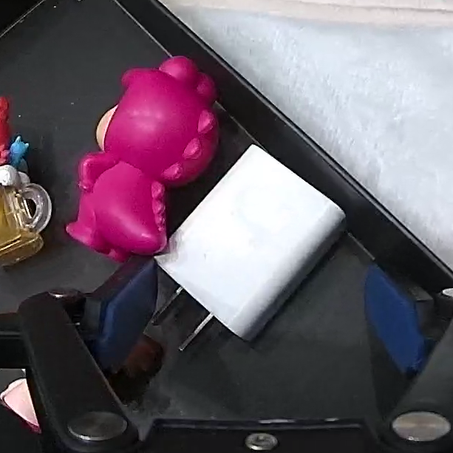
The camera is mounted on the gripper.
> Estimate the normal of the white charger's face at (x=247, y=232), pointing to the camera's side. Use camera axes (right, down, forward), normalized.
(-0.17, -0.23, -0.96)
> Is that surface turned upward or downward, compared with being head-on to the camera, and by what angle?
13 deg upward
